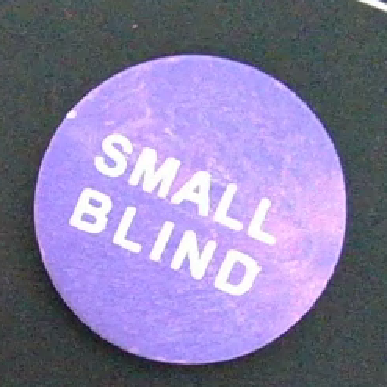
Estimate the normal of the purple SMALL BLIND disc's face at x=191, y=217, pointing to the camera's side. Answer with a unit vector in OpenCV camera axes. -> x=0.25, y=-0.20, z=-0.95
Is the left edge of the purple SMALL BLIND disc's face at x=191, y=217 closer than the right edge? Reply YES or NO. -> YES
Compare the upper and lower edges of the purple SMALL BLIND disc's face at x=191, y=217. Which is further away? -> The upper edge.
